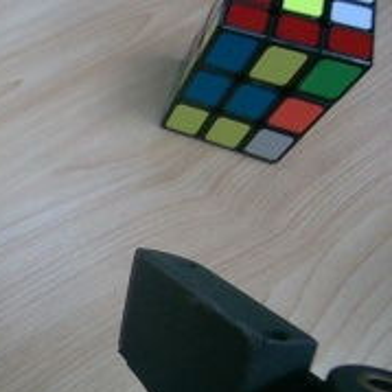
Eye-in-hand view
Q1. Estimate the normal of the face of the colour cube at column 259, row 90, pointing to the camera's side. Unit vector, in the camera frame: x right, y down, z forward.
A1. (-0.14, 0.71, -0.69)

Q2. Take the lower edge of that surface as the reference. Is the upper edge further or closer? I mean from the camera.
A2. Closer

